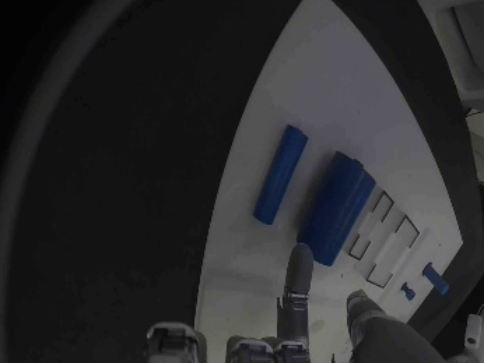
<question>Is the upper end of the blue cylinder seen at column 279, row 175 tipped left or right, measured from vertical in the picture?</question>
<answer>right</answer>
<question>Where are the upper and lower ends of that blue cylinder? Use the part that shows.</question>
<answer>column 299, row 129 and column 261, row 221</answer>
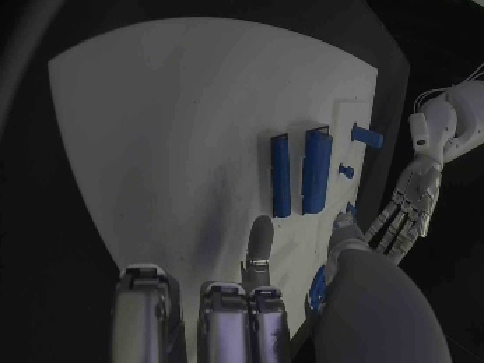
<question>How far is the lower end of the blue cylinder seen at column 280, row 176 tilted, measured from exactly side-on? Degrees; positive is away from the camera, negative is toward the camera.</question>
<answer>20</answer>
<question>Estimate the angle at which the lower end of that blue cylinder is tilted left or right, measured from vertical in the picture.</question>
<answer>0 degrees</answer>
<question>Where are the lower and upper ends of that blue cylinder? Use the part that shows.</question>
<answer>column 280, row 217 and column 280, row 134</answer>
